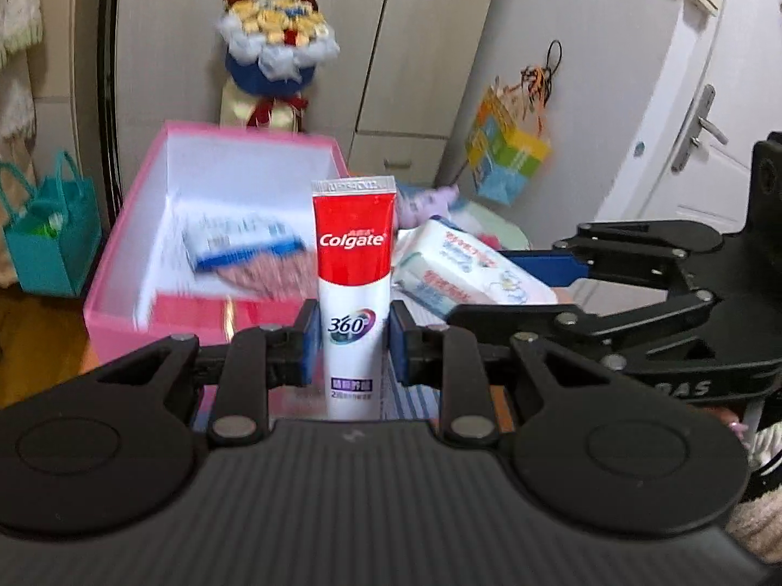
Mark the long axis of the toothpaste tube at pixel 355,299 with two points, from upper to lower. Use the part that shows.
354,176 and 354,420
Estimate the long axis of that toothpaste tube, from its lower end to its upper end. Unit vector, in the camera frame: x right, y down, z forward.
x=0.01, y=-0.98, z=-0.17
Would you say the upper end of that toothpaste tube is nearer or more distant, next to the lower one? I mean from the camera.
Nearer.
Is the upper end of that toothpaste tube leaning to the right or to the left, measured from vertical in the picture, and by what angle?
0°.
